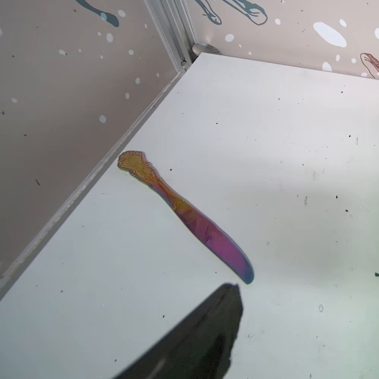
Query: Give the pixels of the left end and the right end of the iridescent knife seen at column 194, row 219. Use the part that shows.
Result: column 124, row 152 and column 255, row 277
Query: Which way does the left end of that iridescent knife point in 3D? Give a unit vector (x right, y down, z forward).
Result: [-0.54, -0.55, 0.63]
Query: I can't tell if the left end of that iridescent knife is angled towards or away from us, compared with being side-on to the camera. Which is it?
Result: Away
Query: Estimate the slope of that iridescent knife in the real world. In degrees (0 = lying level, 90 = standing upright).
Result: 0°
